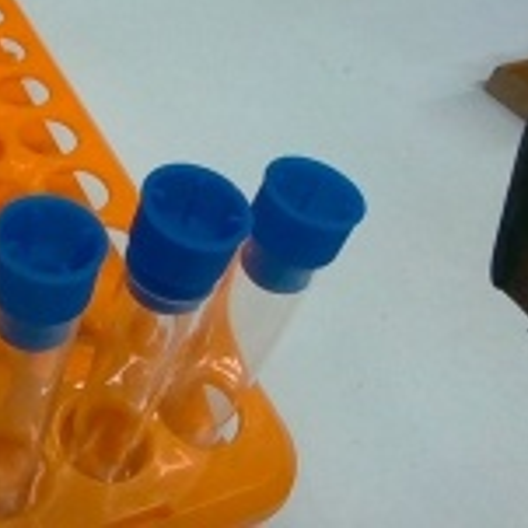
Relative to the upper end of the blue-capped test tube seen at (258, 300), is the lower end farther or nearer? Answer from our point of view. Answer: Farther
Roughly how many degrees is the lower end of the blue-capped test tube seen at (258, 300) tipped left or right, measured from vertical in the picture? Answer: 28° left
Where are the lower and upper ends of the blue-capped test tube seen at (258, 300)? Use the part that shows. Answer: (183, 437) and (330, 167)
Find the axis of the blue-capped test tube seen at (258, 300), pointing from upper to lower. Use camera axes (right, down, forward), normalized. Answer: [-0.34, 0.64, 0.69]
